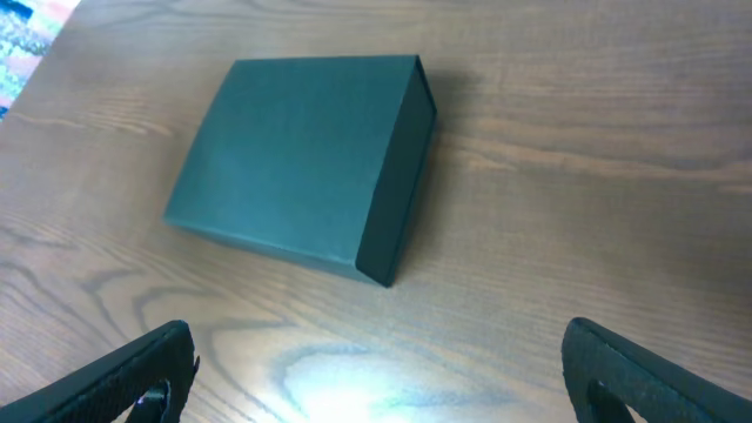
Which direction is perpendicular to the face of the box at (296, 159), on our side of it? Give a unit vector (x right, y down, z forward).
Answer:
[-0.34, -0.33, -0.88]
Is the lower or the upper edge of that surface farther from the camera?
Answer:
The upper edge
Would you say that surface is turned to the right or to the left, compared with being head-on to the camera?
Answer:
To the left
